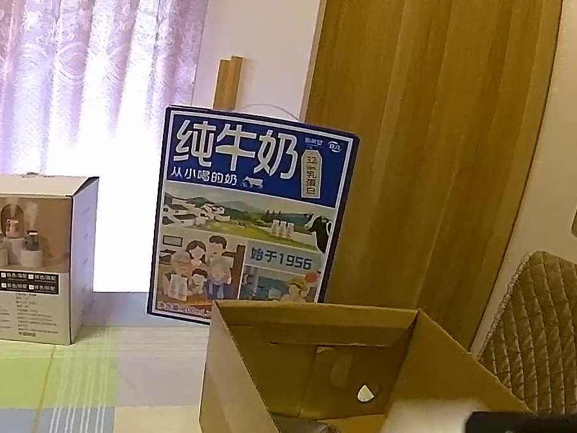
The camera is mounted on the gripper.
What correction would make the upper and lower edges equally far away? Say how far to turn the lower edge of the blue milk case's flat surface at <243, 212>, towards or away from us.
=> turn it 11 degrees towards us
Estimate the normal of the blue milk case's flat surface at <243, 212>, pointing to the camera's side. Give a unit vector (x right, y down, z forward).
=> x=-0.03, y=0.20, z=-0.98
